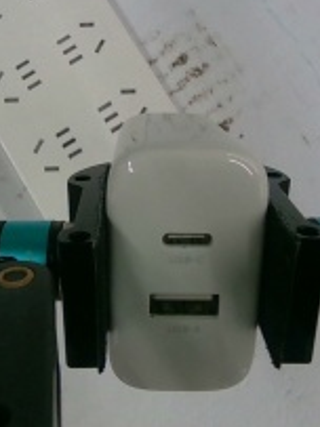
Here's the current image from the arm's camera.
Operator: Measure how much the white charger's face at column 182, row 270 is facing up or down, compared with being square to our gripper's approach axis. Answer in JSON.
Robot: {"direction": "up", "degrees": 3}
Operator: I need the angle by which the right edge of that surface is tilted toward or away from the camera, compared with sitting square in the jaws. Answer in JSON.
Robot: {"direction": "none", "degrees": 0}
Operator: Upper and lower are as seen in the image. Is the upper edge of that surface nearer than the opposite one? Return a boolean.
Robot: True
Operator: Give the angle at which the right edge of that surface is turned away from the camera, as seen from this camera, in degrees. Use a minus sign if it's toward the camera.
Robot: 7
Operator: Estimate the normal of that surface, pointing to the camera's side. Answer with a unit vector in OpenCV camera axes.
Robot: x=0.07, y=0.33, z=-0.94
